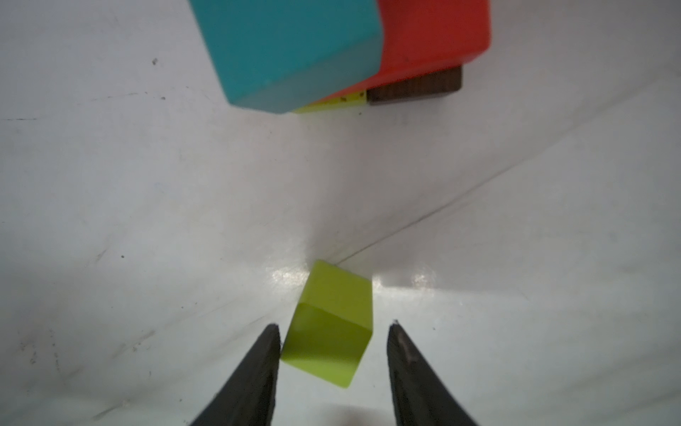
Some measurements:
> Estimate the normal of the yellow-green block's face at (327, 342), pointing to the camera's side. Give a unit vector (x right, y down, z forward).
(-0.09, 0.25, -0.96)
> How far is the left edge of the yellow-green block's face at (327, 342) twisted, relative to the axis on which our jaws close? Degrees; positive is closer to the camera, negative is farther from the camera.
-7
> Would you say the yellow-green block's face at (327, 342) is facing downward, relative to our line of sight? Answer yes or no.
yes
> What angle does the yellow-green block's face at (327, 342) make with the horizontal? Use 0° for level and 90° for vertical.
4°
